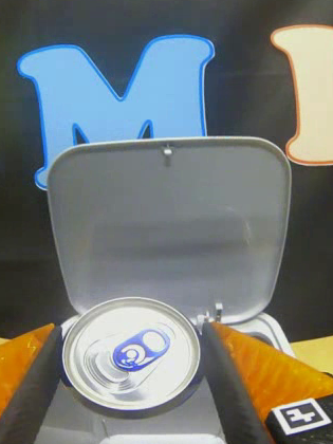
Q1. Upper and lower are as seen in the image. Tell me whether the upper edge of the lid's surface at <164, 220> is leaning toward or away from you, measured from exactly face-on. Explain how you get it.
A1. Normal (right, down, forward): (0.04, 0.40, -0.92)
Result: toward

